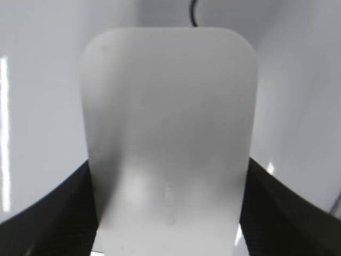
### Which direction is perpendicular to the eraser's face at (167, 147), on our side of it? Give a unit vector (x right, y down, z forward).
[0.00, 0.39, -0.92]

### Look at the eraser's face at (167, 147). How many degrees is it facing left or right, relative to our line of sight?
left by 1°

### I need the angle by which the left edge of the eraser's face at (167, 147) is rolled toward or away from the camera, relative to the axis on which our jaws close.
away from the camera by 2°

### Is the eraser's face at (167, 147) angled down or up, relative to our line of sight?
down

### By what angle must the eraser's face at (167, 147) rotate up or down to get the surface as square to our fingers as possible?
turn it down by 4°

